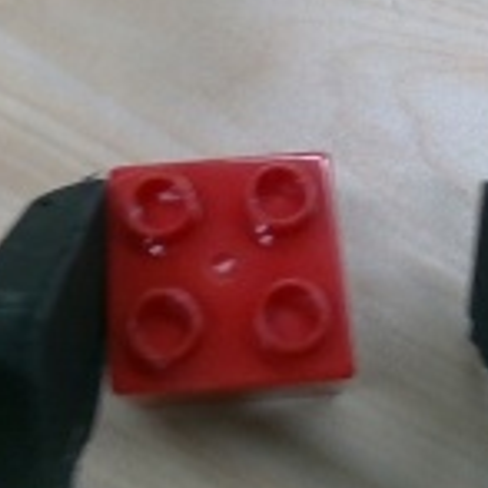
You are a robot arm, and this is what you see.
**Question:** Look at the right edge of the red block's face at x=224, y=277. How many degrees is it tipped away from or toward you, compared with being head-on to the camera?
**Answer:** 7 degrees toward.

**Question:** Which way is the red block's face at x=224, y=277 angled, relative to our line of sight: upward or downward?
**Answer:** Up.

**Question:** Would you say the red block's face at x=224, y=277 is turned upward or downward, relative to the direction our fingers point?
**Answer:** Up.

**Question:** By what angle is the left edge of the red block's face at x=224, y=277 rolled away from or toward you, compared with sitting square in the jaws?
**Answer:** 7 degrees away.

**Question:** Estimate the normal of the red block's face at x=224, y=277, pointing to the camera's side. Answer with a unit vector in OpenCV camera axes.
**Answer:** [-0.09, -0.25, -0.96]

